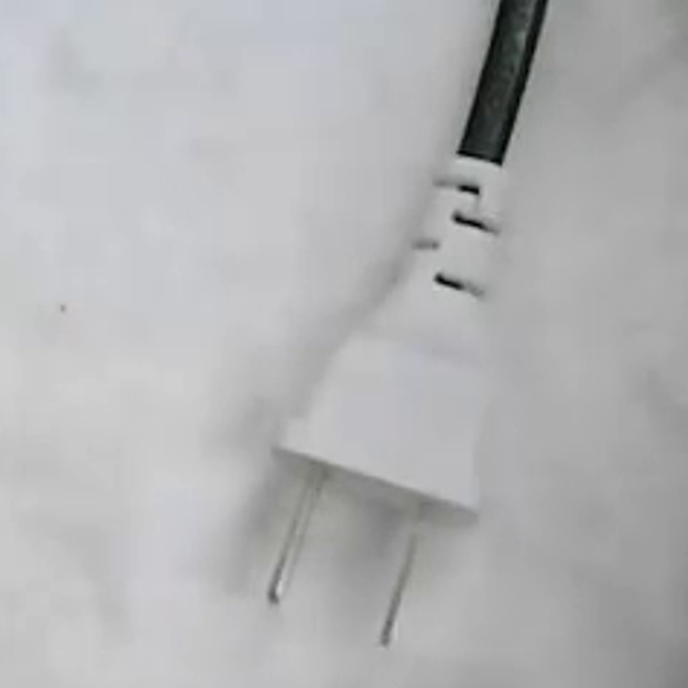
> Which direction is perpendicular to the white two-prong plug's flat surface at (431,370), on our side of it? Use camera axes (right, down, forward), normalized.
x=0.01, y=-0.24, z=-0.97
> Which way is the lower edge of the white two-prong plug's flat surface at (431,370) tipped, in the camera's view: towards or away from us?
towards
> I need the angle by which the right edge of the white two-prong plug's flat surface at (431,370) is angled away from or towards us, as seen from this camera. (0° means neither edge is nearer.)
5 degrees away
